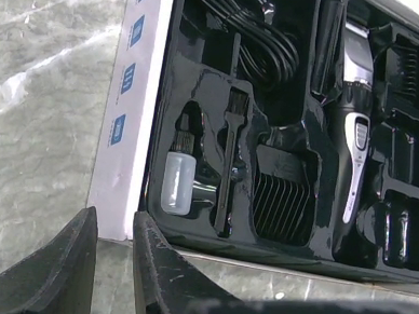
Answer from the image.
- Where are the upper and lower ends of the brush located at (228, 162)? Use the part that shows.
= (239, 89) and (218, 234)
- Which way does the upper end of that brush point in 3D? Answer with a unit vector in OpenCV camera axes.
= [0.14, -0.96, 0.25]
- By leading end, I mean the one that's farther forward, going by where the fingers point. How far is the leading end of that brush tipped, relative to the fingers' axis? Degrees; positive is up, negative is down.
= 29
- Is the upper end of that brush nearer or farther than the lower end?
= farther
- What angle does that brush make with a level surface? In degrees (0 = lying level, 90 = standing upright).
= 0°
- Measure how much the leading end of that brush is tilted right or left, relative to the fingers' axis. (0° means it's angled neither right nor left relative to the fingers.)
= right by 11°
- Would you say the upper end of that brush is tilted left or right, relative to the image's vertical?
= right
